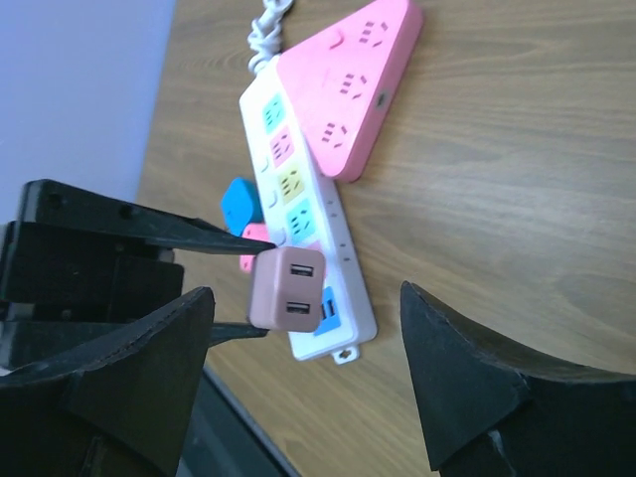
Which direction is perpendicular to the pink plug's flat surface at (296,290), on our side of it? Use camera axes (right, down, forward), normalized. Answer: x=0.45, y=-0.11, z=-0.88
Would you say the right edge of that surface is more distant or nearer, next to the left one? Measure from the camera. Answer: more distant
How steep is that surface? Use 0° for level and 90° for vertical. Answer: 73°
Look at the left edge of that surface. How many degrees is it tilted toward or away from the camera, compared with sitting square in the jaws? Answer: 28° toward the camera
